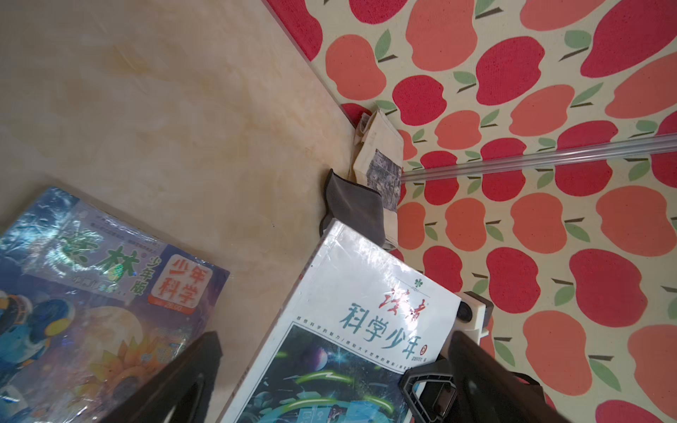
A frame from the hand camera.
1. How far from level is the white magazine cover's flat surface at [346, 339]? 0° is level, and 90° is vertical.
40°
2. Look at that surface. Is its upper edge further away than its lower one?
no
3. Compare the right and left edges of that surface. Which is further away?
the right edge
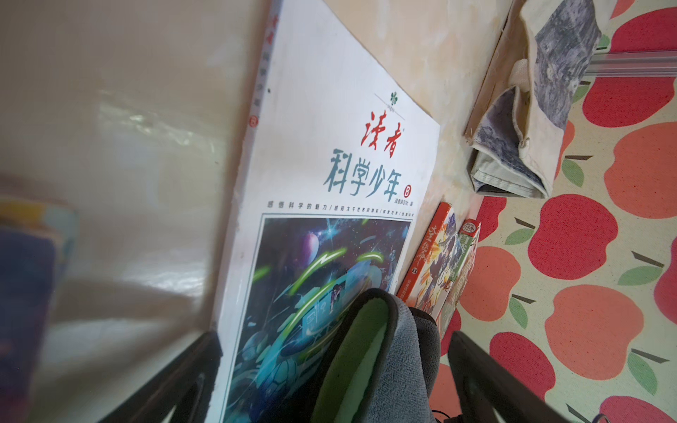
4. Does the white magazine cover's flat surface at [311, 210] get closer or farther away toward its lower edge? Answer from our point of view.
farther away
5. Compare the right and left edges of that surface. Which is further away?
the right edge
